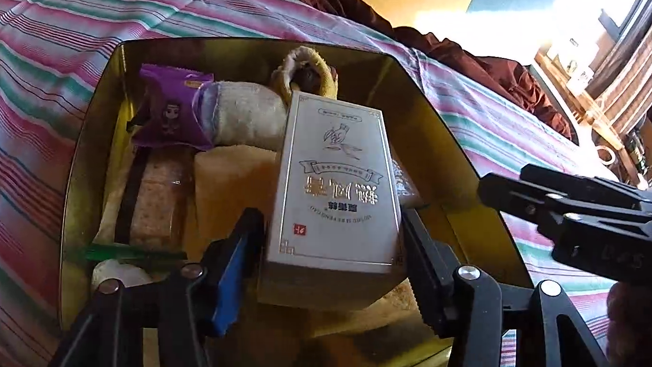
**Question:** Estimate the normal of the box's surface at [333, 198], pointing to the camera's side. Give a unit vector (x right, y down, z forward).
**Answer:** x=0.24, y=-0.59, z=-0.77

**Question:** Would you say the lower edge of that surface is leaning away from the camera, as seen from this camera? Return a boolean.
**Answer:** false

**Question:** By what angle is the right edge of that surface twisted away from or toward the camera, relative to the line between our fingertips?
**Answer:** away by 13 degrees

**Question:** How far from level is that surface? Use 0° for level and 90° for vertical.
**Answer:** 5 degrees

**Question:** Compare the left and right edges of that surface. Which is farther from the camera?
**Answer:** right

